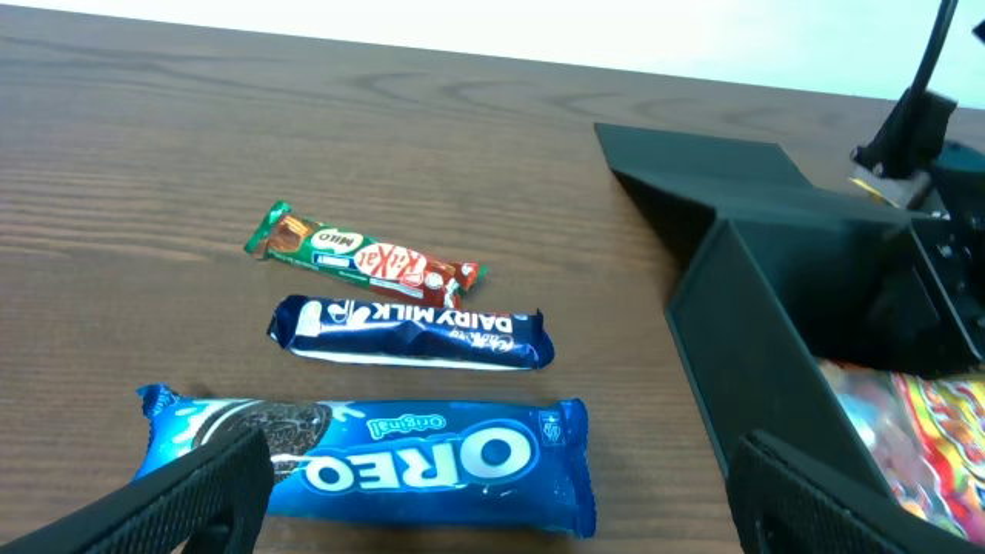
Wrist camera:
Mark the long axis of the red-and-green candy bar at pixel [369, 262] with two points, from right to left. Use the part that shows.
[477, 295] and [251, 226]
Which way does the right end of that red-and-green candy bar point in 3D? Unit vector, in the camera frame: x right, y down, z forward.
(0.95, 0.29, -0.09)
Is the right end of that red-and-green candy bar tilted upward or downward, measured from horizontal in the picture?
Down
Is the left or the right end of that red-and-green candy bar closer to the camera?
Right
